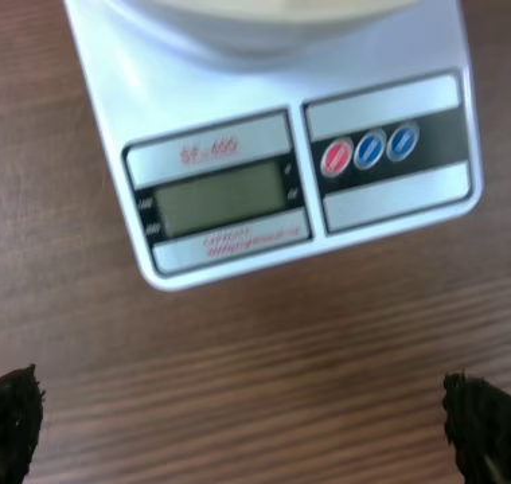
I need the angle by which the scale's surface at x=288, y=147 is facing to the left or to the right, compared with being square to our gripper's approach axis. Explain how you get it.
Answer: Normal (right, down, forward): x=0.10, y=0.18, z=-0.98
Fingers: x=0.00, y=-0.44, z=0.90
Result: 6 degrees right.
